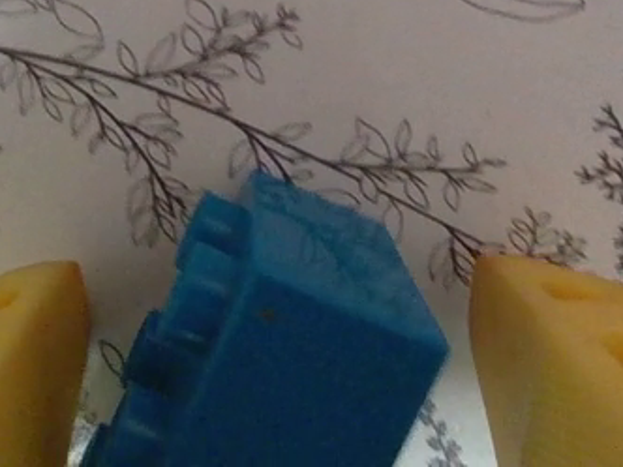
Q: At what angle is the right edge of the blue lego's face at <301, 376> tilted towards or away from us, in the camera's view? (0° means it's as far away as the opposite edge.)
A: Away by 4°.
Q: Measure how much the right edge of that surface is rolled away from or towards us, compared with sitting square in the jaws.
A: Away by 2°.
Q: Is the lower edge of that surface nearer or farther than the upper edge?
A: Farther.
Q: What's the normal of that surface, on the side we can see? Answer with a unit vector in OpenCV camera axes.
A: (0.08, 0.36, -0.93)
